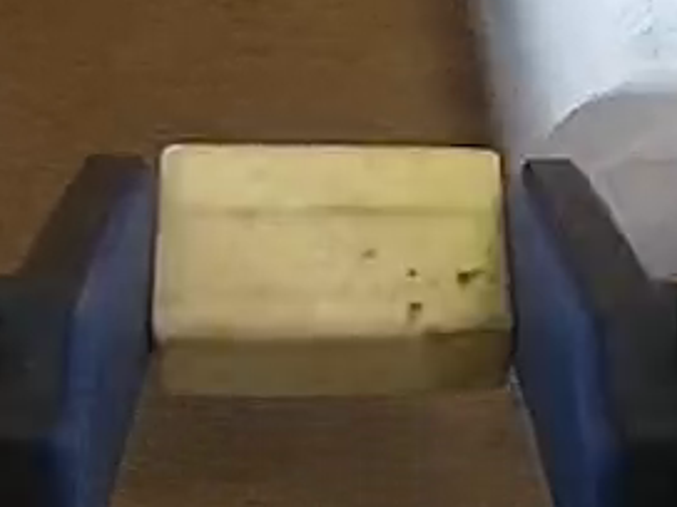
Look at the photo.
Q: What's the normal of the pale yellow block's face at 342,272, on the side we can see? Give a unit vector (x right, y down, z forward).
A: [0.04, -0.55, -0.83]
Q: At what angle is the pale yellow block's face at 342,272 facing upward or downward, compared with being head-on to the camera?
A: Up by 33°.
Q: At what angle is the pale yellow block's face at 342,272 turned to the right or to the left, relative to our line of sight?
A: Right by 3°.
